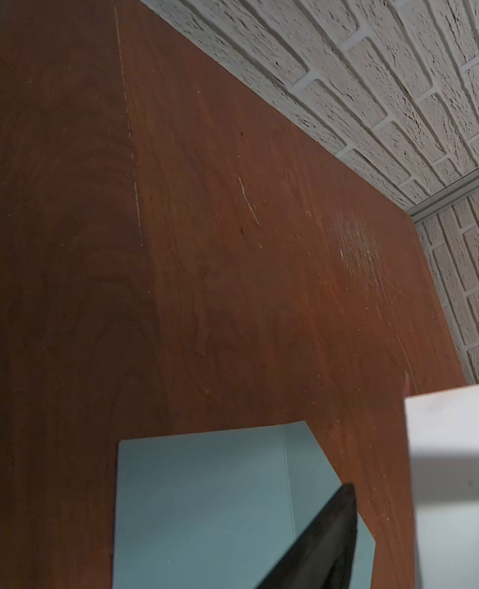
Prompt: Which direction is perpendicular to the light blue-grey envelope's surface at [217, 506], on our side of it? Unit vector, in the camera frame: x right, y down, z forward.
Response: x=0.59, y=-0.41, z=-0.70

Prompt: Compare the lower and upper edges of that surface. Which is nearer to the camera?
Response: lower

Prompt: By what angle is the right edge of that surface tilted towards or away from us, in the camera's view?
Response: away by 33°

